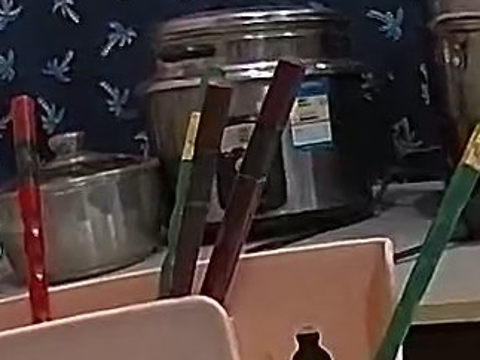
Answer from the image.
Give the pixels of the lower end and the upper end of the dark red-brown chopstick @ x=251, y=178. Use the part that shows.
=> x=212, y=299 and x=292, y=59
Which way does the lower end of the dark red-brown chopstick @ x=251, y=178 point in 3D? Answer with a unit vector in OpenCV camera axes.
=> x=-0.28, y=0.94, z=0.17
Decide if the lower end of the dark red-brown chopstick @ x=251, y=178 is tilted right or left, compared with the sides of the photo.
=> Left
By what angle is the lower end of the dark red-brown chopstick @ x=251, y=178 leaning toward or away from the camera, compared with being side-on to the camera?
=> 10 degrees away
